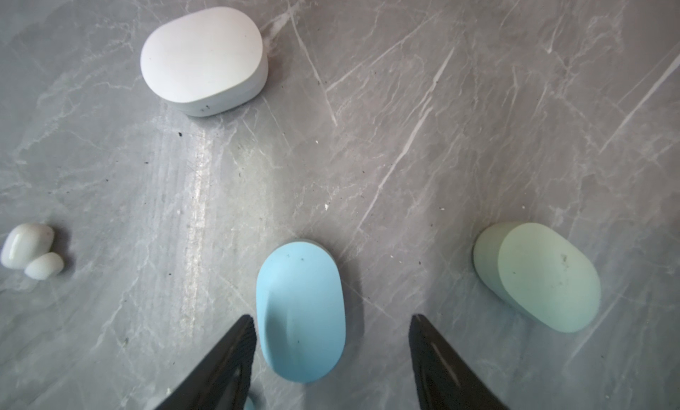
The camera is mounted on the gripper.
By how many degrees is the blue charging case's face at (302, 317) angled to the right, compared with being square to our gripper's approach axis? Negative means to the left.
8
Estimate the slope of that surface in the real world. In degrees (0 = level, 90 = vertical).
4°
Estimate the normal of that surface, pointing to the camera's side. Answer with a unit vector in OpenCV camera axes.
[0.16, 0.00, -0.99]
